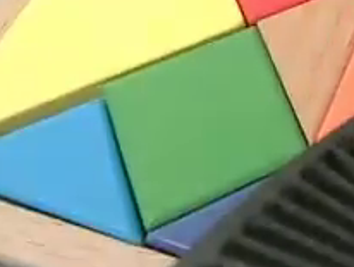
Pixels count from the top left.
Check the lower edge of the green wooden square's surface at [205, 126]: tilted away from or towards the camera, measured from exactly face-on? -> towards
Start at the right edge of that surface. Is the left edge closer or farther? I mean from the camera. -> farther
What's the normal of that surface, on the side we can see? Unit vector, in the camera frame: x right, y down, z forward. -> x=-0.24, y=-0.29, z=-0.93
